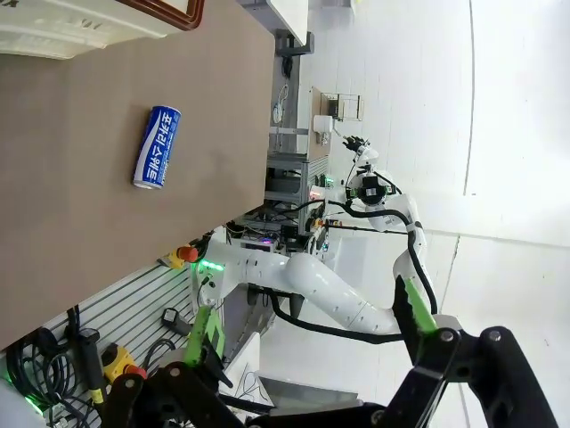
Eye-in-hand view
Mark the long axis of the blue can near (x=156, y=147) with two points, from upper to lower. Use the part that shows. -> (x=167, y=106) and (x=147, y=188)
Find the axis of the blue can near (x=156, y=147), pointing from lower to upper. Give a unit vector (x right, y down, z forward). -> (0.16, -0.98, 0.12)
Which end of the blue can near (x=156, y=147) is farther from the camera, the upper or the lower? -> The upper end.
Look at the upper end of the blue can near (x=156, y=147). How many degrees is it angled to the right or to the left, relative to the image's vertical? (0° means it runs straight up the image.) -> 14 degrees to the right.
